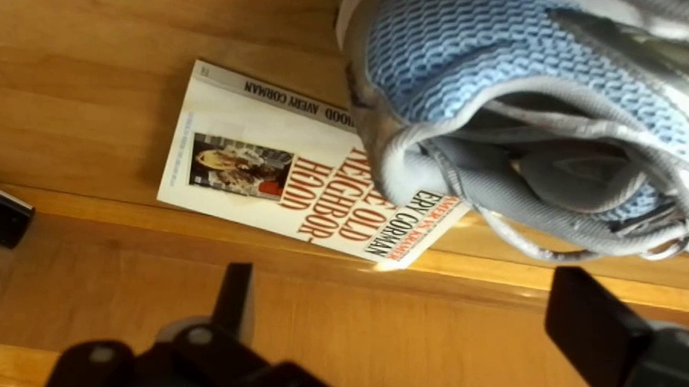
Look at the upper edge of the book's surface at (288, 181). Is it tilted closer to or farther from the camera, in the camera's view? closer
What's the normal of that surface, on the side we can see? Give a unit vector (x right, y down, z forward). x=-0.05, y=0.77, z=-0.63
